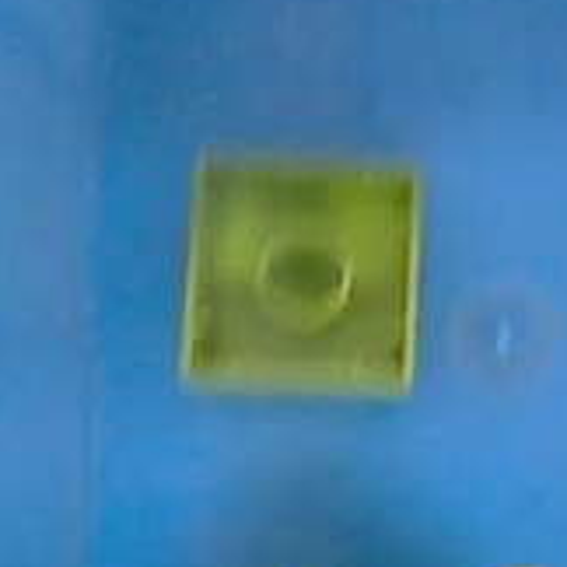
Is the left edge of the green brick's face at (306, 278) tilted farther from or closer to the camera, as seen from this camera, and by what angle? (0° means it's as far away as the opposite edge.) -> 3 degrees farther
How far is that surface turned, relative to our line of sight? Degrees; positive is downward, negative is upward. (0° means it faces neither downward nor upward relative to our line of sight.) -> -5
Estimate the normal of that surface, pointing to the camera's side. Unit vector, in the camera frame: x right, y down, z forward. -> (-0.07, -0.08, -0.99)
